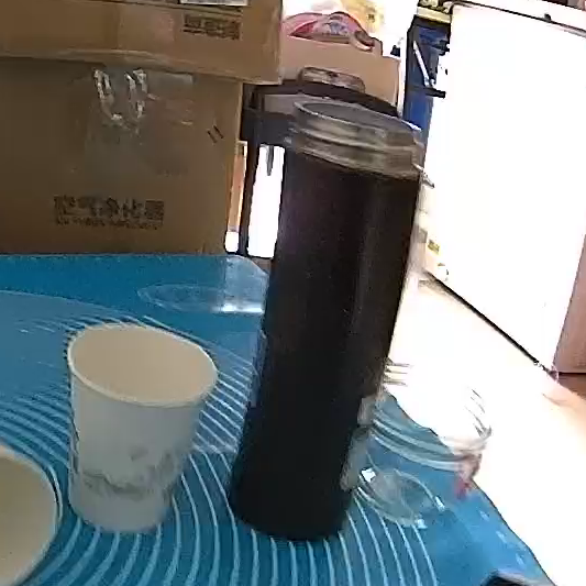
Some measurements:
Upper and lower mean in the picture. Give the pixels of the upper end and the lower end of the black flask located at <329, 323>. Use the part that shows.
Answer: <356, 101> and <278, 541>
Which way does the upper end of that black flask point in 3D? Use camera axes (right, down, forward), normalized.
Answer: x=0.17, y=-0.94, z=-0.29
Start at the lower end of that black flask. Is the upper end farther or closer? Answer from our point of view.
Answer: closer
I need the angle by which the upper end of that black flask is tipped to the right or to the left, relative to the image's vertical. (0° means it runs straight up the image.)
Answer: 10 degrees right
